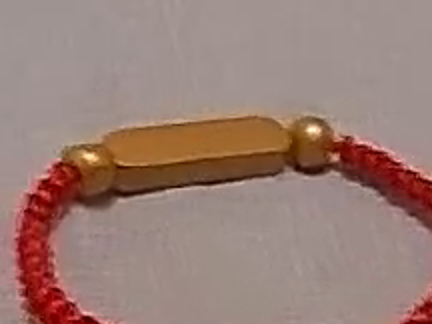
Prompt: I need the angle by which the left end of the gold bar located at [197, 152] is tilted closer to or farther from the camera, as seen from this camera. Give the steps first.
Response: Ends: left [103, 163]; right [291, 142]
Axis, right to left (right, down, forward): x=-0.92, y=0.11, z=-0.37
Result: closer by 21°

